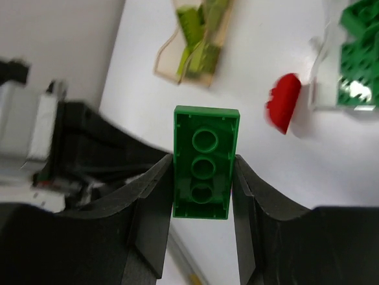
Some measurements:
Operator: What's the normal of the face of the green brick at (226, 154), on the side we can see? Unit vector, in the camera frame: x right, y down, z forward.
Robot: [-0.07, 0.41, -0.91]
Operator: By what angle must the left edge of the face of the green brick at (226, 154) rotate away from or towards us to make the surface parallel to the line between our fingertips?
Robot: Turn it away from us by 2°.
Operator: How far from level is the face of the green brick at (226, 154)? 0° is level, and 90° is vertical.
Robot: 51°.
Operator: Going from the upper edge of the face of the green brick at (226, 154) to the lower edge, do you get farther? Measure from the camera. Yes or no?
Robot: Yes.
